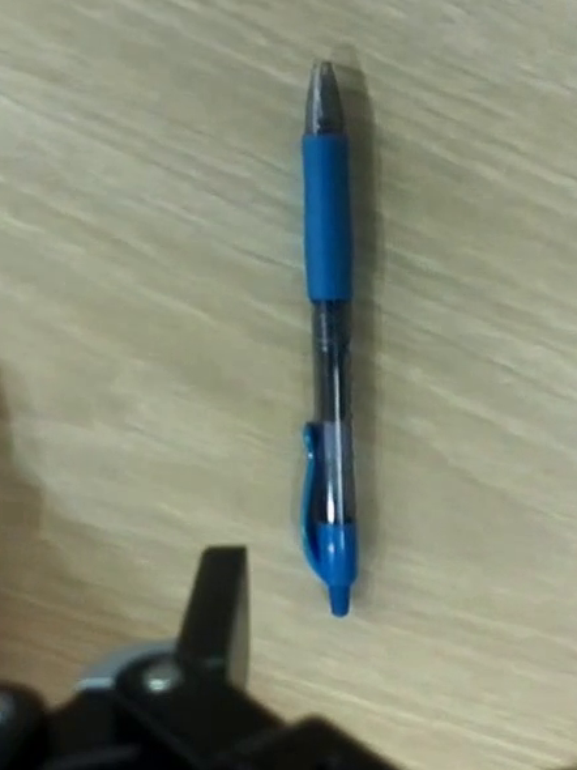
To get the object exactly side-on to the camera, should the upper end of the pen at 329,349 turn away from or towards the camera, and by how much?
Turn it 15° away from the camera.
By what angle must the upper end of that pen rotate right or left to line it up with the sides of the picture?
Turn it 1° right.
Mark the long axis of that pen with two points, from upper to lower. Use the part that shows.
326,61 and 333,616
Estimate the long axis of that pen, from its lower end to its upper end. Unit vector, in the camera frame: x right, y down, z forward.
x=-0.03, y=-0.96, z=-0.27
